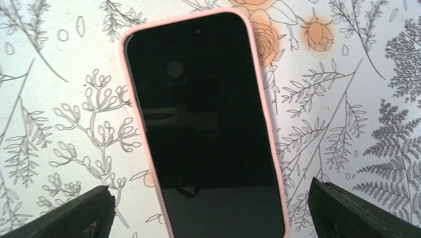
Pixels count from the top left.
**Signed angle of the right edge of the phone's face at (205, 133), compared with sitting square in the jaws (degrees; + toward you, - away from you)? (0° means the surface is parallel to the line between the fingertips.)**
-5

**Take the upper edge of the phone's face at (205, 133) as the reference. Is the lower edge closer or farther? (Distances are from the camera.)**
Farther.

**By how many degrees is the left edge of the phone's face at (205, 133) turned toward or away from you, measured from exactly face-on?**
Toward me by 2 degrees.

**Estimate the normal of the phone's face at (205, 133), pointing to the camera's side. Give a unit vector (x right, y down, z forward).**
[0.06, 0.18, -0.98]

